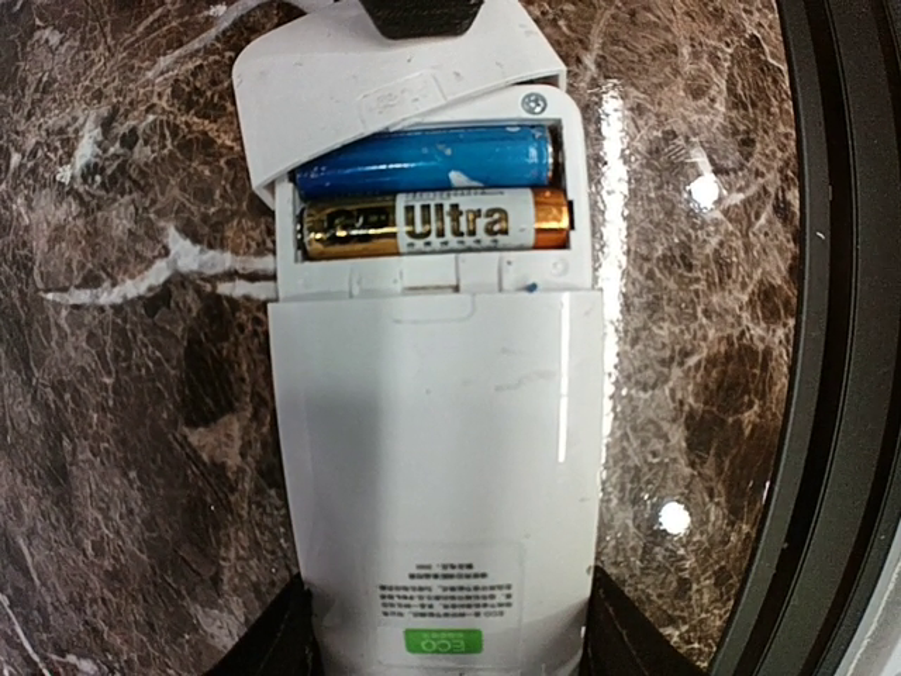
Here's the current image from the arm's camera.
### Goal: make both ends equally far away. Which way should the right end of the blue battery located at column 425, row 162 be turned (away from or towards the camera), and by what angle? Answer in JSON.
{"turn": "away", "degrees": 4}

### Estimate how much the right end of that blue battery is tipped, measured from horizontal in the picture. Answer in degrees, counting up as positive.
6

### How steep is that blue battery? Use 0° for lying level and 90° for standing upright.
1 degree.

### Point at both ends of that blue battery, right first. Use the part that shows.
column 557, row 153 and column 294, row 179

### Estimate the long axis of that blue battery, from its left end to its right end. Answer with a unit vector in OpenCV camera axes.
(1.00, -0.07, -0.04)

